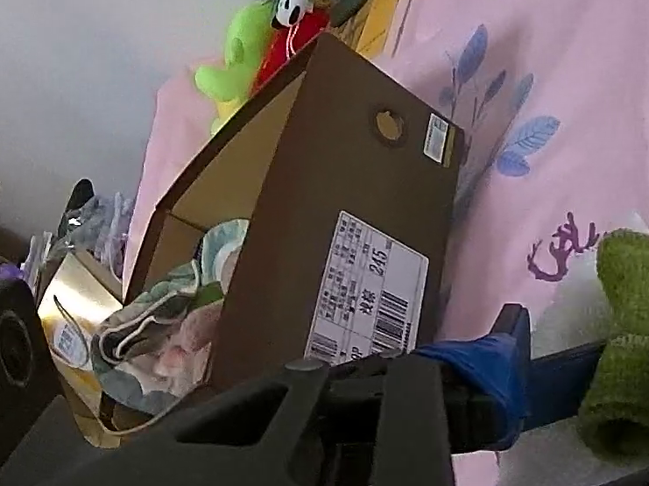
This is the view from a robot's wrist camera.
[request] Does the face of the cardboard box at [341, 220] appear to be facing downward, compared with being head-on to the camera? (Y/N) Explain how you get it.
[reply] Normal (right, down, forward): x=0.48, y=-0.27, z=-0.84
Result: N
